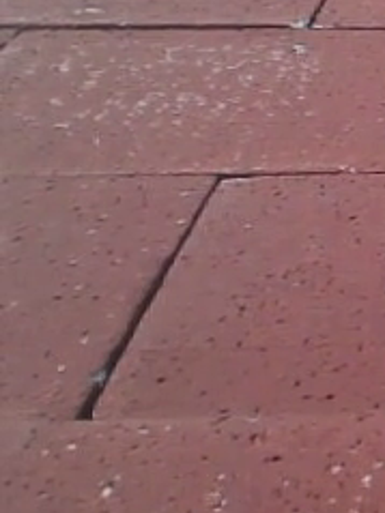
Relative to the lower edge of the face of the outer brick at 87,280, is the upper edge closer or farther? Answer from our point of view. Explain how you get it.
Normal (right, down, forward): [-0.21, -0.78, -0.58]
Result: Farther.
